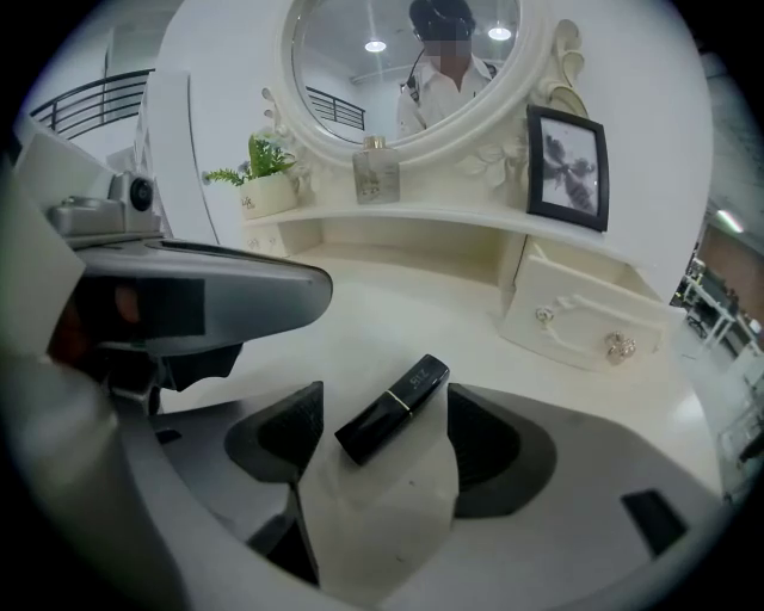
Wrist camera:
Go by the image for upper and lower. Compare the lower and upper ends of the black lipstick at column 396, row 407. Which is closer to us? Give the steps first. Ends: upper column 439, row 359; lower column 347, row 454
Axis, lower to upper (right, down, forward): (0.71, -0.49, 0.50)
Result: lower
